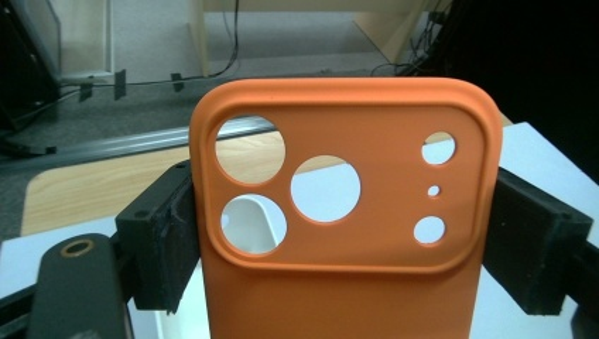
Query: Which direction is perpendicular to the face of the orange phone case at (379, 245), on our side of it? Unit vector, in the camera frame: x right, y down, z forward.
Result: [-0.04, 0.22, -0.97]
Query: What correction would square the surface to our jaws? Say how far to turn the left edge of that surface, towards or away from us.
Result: Turn it towards us by 2°
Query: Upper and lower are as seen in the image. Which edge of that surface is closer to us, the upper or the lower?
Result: The upper edge
